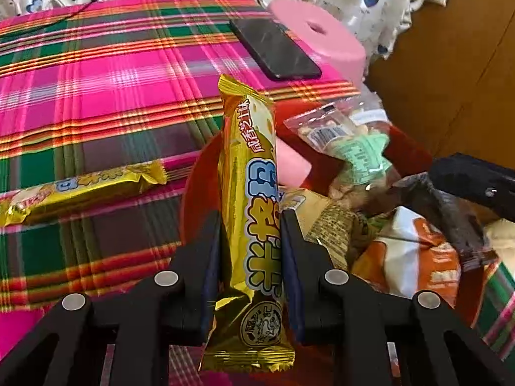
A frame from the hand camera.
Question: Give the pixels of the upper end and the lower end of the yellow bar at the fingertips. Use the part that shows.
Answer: <248, 75> and <252, 372>

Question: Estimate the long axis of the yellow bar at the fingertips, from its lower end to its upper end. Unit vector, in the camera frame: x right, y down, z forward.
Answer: [-0.02, -0.89, 0.46]

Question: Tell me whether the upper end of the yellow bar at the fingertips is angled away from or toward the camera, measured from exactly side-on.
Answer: away from the camera

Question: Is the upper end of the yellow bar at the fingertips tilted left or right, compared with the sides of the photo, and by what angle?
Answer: 1 degree left

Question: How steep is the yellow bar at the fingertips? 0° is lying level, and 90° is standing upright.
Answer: 8 degrees

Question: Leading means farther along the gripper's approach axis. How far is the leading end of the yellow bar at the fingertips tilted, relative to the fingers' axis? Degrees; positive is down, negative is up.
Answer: -38

